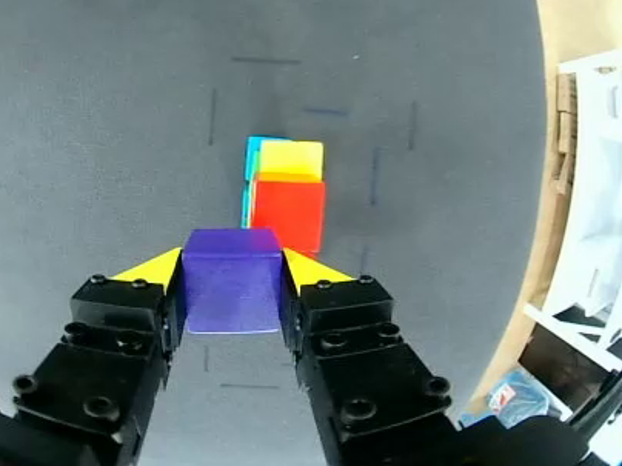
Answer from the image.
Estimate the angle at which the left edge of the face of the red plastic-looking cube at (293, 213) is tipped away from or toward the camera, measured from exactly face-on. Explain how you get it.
Normal (right, down, forward): (0.16, 0.35, -0.92)
Result: 7 deg toward the camera

